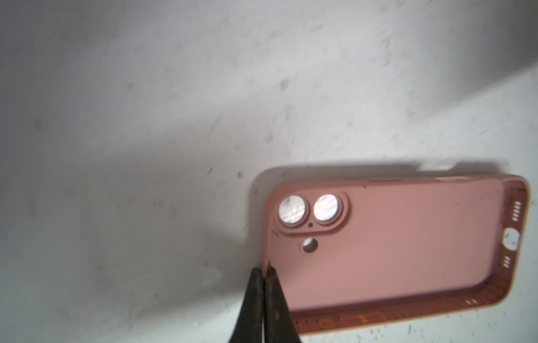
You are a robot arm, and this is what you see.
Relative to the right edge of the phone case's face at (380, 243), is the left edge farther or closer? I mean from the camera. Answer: closer
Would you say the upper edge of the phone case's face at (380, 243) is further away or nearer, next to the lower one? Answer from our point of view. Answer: nearer
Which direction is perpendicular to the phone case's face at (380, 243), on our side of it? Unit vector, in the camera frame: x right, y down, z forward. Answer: (0.18, 0.22, -0.96)
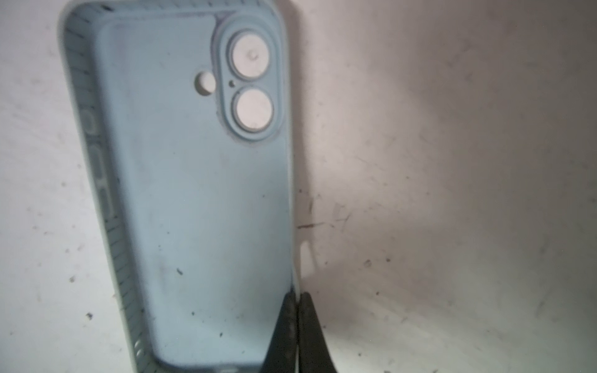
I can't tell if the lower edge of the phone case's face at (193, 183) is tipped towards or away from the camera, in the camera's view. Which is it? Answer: away from the camera
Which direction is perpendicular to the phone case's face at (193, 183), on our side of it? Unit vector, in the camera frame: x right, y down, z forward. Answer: (0.01, 0.21, -0.98)
